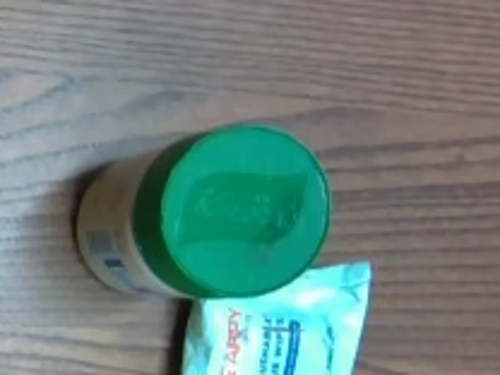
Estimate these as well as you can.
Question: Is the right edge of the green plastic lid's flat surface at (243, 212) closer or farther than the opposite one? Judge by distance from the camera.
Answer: farther

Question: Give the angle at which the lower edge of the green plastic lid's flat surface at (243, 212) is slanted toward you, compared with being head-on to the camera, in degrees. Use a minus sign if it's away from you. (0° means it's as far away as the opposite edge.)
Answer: 3

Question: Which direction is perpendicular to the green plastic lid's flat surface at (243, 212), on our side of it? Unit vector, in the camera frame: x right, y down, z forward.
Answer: x=0.51, y=-0.07, z=-0.86

